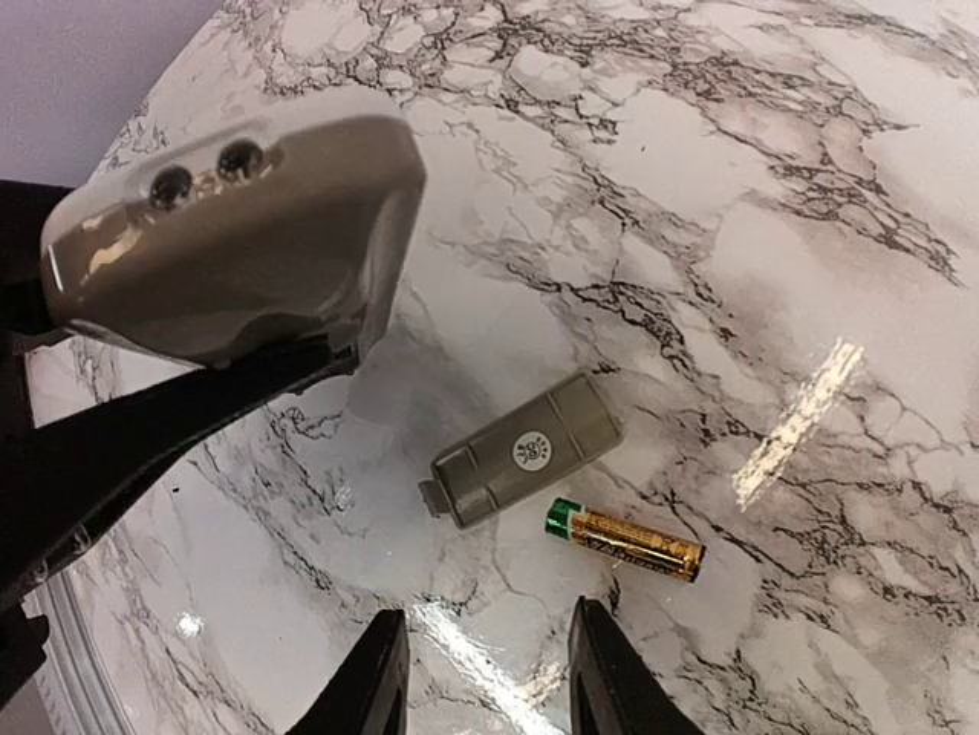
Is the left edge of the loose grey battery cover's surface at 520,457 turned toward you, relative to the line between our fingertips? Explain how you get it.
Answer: Normal (right, down, forward): [-0.40, -0.24, -0.88]
Line between the fingertips: [1.00, -0.01, 0.02]
Result: No.
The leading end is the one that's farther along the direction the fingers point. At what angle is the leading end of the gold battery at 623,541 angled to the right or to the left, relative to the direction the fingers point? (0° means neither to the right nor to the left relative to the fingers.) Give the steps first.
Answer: Ends: left 546,514; right 701,565
Axis, right to left (right, down, forward): [-0.88, -0.24, 0.42]
Fingers: [-0.02, -0.45, 0.89]
Result: 60 deg left.
